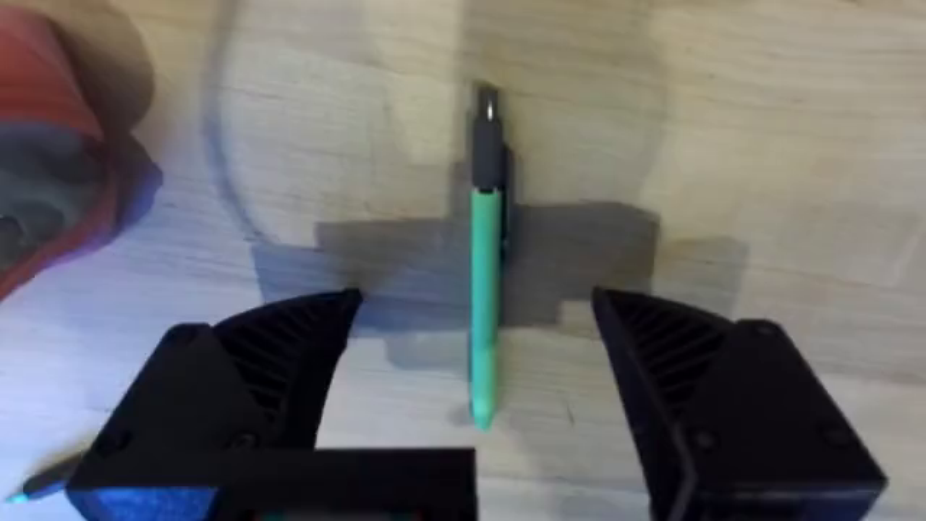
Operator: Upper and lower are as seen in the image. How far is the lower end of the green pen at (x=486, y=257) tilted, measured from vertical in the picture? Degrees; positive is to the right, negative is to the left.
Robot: -2
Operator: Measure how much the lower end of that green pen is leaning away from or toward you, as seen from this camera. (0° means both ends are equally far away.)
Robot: Away by 32°
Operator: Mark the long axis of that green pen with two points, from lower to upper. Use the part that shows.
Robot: (x=481, y=429) and (x=491, y=86)
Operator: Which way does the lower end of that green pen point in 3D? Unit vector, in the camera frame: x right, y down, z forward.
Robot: x=0.00, y=0.87, z=0.48
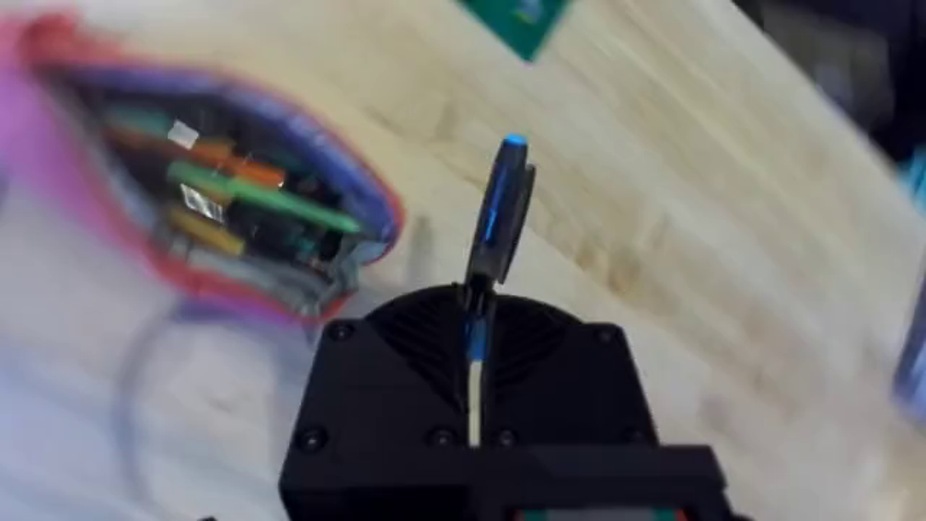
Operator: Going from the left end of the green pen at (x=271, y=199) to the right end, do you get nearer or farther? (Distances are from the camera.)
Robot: Farther
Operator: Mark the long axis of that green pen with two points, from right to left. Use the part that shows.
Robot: (x=362, y=228) and (x=168, y=167)
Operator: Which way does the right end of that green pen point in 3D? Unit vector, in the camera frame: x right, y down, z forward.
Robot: x=0.84, y=0.26, z=0.48
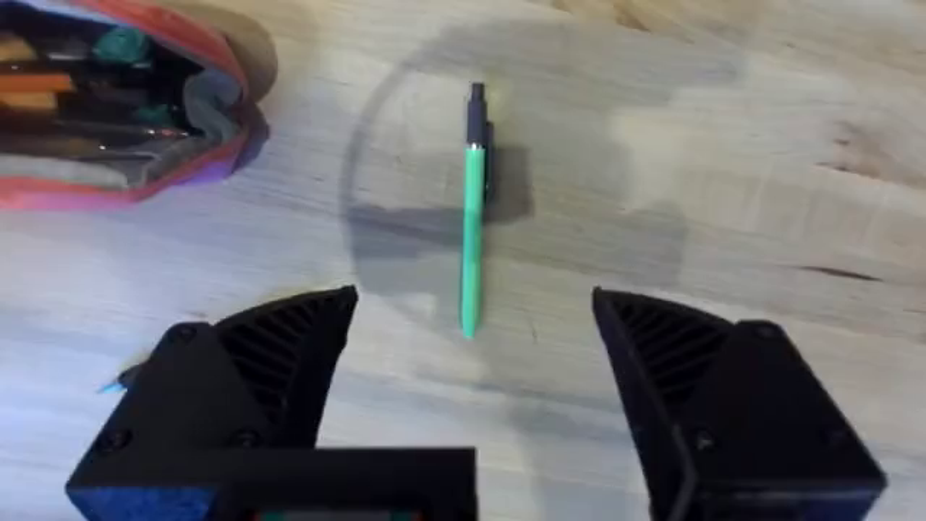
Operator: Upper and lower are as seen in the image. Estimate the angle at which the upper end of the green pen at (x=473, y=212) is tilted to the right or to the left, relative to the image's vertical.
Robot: Right by 3°
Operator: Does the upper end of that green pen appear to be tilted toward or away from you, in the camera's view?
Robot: Toward
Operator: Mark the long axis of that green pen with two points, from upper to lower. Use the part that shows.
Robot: (x=480, y=83) and (x=467, y=337)
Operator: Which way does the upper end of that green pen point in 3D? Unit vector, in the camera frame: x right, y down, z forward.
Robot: x=0.04, y=-0.95, z=-0.31
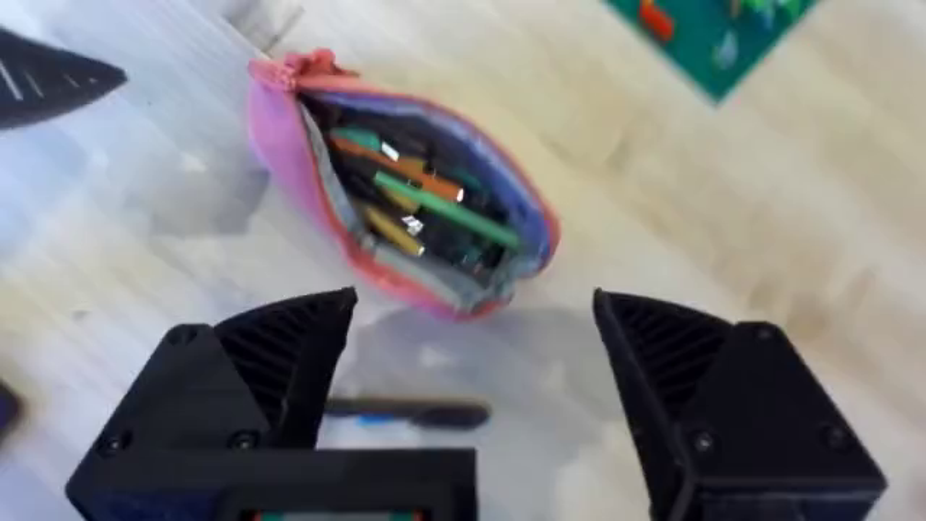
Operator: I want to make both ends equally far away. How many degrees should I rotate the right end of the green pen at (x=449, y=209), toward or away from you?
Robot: Turn it toward me by 8°
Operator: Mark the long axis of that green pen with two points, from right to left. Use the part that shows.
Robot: (x=520, y=243) and (x=375, y=175)
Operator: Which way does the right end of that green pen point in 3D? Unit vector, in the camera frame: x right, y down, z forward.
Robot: x=0.89, y=0.40, z=0.19
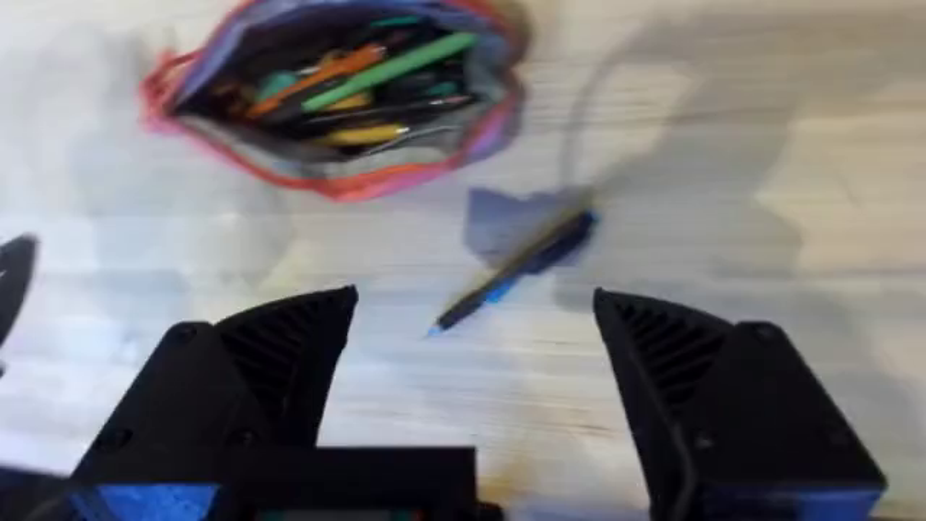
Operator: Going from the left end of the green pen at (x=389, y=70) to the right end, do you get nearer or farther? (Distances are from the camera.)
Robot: Nearer
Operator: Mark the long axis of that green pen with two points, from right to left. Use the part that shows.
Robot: (x=475, y=34) and (x=302, y=107)
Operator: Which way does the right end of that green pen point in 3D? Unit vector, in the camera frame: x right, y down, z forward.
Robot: x=0.93, y=-0.31, z=-0.22
